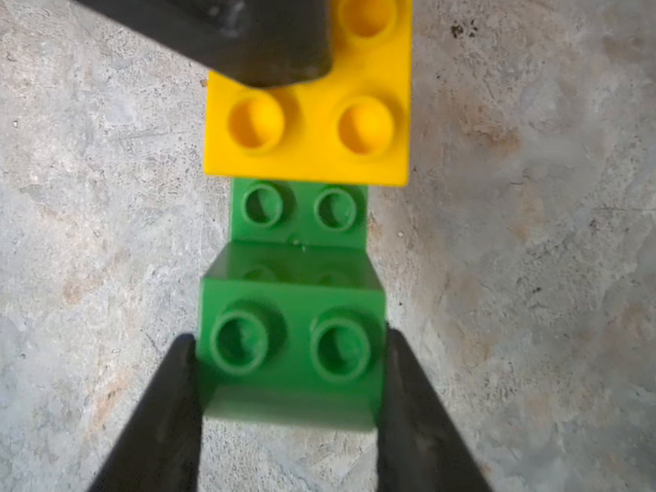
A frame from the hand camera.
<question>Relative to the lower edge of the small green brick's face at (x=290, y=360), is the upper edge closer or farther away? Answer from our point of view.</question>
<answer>closer</answer>
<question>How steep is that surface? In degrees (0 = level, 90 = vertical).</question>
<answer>6°</answer>
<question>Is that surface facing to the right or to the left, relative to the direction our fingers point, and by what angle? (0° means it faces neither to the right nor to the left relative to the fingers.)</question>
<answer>left by 5°</answer>
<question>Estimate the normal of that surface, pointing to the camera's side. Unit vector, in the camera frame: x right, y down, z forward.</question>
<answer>[0.01, 0.25, -0.97]</answer>
